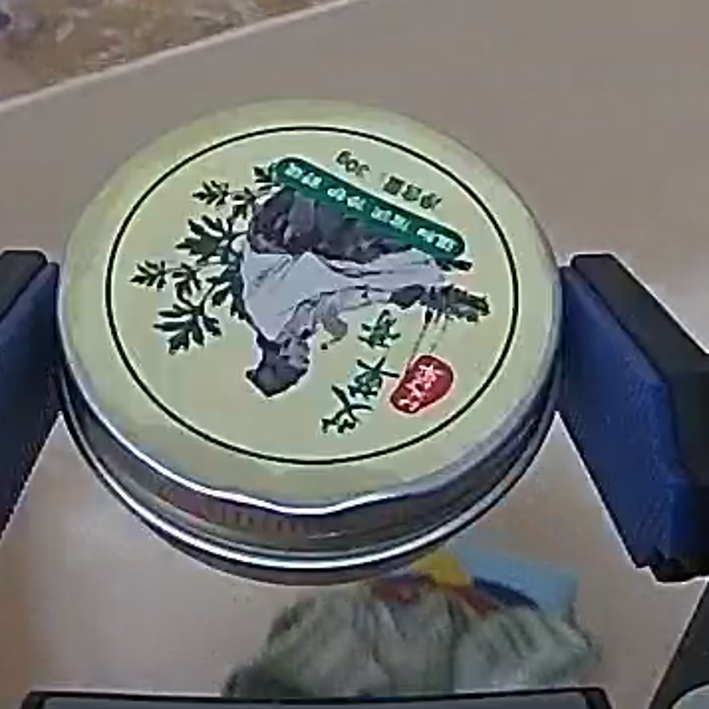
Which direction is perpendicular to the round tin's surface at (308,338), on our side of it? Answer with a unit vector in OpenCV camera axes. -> (0.06, -0.42, -0.91)
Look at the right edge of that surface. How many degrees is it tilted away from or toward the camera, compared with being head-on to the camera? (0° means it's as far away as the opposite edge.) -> 2 degrees away from the camera
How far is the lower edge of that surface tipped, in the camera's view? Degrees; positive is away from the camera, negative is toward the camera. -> -25
